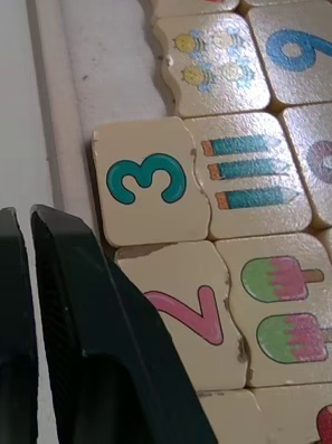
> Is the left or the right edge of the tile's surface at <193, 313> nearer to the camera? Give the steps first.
Normal (right, down, forward): [0.28, -0.24, -0.93]
Result: The left edge.
